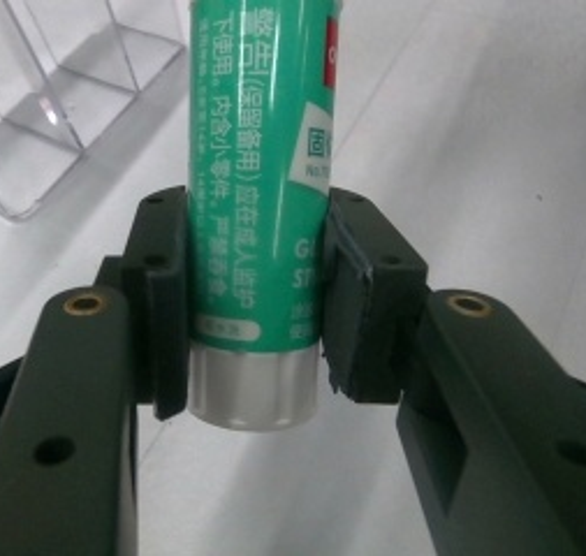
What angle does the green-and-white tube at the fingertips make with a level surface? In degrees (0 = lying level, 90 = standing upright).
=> 38 degrees
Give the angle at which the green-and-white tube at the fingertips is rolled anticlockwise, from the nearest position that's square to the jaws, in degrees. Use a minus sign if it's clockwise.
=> -1
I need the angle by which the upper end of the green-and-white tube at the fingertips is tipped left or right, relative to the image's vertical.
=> 1 degree right
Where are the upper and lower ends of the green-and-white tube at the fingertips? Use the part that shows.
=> (x=264, y=0) and (x=253, y=430)
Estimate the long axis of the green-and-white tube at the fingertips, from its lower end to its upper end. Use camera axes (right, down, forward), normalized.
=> x=0.04, y=-0.99, z=-0.13
